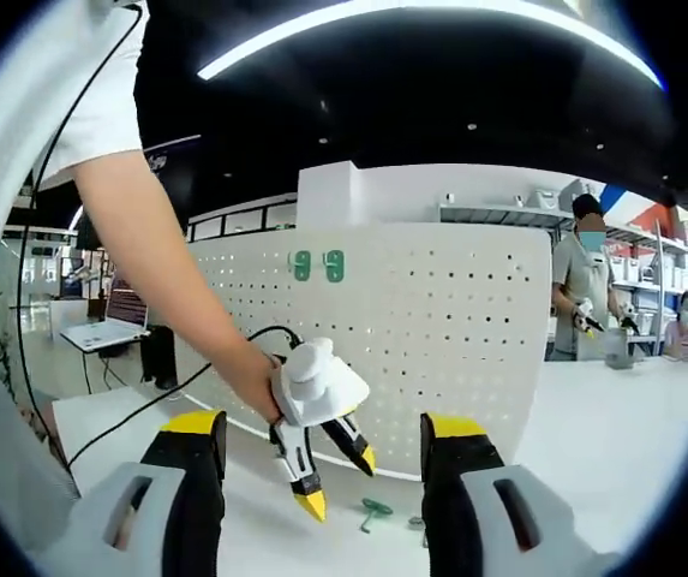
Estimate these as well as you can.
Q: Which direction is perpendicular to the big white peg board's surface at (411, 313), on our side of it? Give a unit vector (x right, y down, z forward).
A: [-0.36, -0.01, -0.93]
